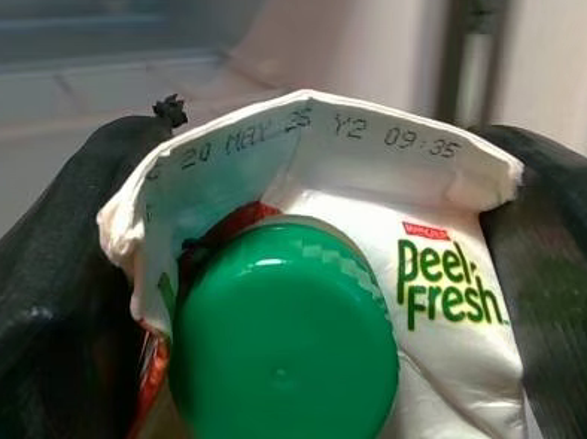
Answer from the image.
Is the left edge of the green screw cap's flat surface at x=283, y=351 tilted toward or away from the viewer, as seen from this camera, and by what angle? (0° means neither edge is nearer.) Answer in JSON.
{"direction": "toward", "degrees": 3}
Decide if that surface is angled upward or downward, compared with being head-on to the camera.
Down
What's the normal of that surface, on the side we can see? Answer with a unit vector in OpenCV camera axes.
x=0.07, y=0.22, z=-0.97
